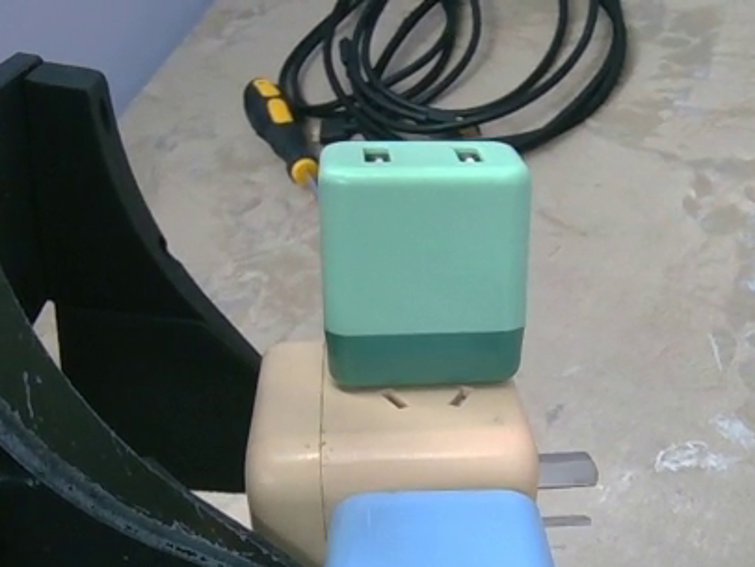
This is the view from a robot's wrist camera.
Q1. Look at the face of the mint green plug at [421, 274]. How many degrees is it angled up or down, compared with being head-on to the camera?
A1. 16° down.

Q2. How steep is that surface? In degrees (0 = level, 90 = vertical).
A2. 61°.

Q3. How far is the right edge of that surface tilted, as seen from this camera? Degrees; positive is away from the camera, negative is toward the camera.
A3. 3

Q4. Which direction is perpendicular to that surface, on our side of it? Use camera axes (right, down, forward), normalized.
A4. (0.00, 0.28, -0.96)

